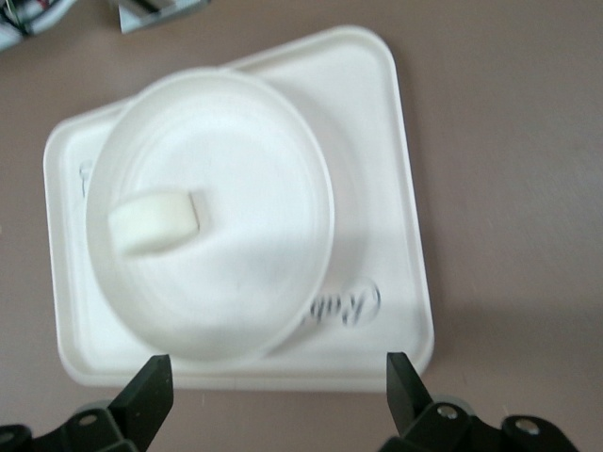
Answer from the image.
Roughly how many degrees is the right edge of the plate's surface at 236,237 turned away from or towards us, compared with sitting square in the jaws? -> towards by 20°
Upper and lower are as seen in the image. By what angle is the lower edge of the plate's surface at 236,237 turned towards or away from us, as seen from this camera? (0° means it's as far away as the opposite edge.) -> away by 2°
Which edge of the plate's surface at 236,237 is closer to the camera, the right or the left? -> right
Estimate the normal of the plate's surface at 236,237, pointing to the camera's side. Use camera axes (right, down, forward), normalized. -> x=-0.34, y=0.00, z=-0.94
